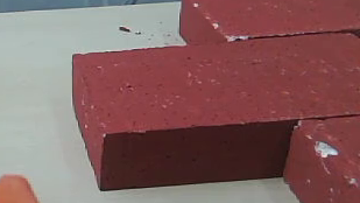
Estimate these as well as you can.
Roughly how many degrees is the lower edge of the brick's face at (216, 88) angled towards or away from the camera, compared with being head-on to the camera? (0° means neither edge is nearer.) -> towards the camera by 60°
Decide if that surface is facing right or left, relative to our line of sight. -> right
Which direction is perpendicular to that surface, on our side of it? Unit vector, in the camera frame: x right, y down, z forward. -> (0.10, -0.85, -0.52)
